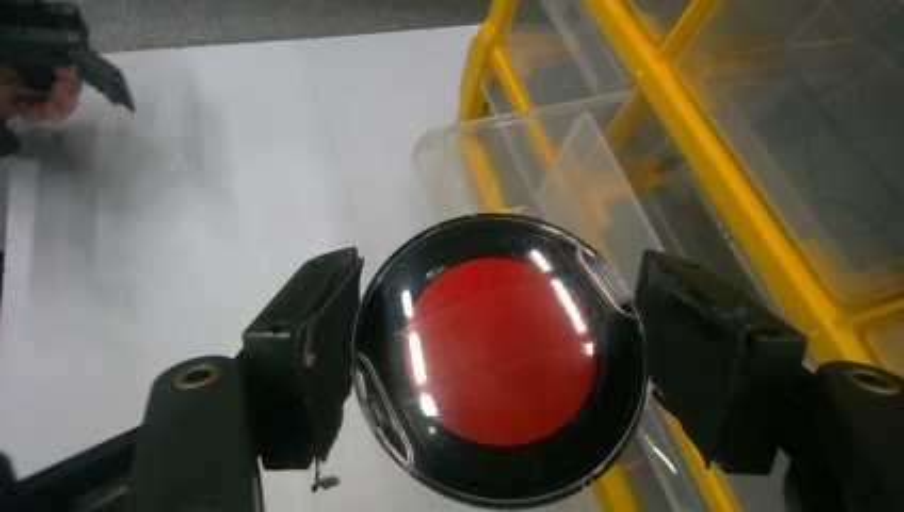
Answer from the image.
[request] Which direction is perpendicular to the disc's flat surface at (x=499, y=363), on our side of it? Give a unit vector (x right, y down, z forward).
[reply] x=-0.04, y=-0.44, z=-0.90
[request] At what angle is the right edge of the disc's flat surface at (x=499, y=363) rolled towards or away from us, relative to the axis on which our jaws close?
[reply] 3 degrees towards
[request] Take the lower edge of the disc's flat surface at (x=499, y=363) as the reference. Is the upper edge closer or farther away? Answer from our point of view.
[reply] farther away
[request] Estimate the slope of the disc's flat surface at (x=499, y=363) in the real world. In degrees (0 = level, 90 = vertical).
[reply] 12 degrees
